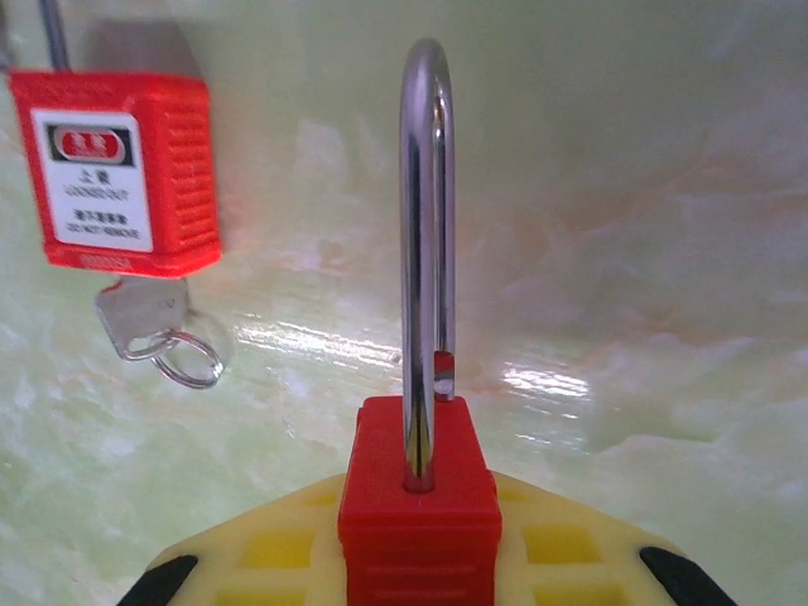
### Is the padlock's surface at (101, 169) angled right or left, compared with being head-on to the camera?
Left.

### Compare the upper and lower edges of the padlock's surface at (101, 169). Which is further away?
The lower edge.

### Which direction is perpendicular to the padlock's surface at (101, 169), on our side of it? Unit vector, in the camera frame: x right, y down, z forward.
[-0.24, 0.32, -0.92]

